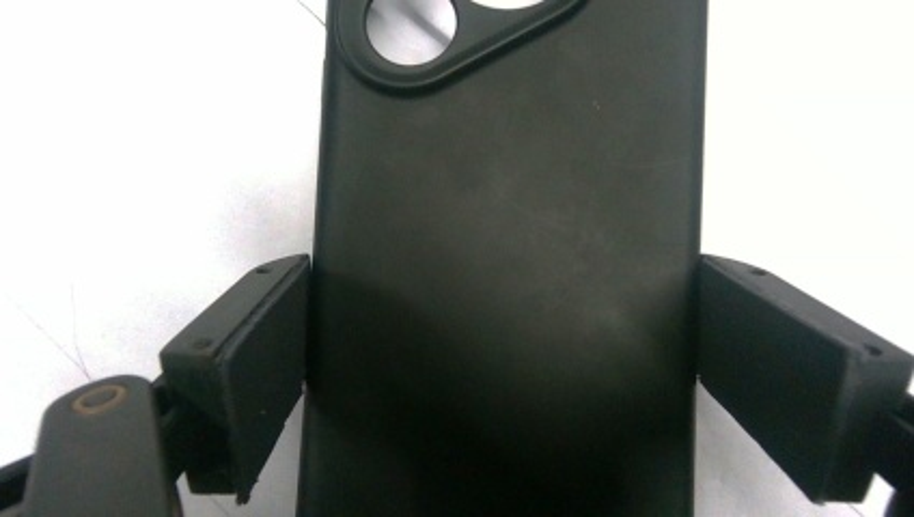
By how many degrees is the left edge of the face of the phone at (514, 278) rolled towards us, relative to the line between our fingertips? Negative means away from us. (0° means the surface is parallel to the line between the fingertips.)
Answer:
-2
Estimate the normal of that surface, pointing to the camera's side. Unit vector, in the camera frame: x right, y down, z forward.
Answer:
[-0.02, -0.01, -1.00]
